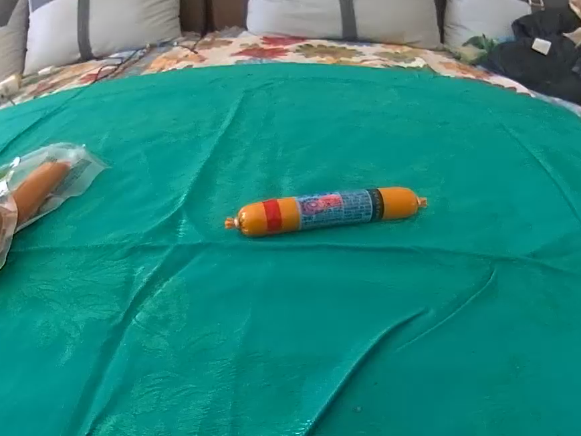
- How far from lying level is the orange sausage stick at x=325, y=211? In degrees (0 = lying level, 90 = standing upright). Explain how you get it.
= Ends: right x=426, y=201; left x=225, y=226
Axis, left to right (right, down, forward): x=0.97, y=-0.14, z=0.20
Up: x=-0.01, y=-0.83, z=-0.56
Result: 0 deg
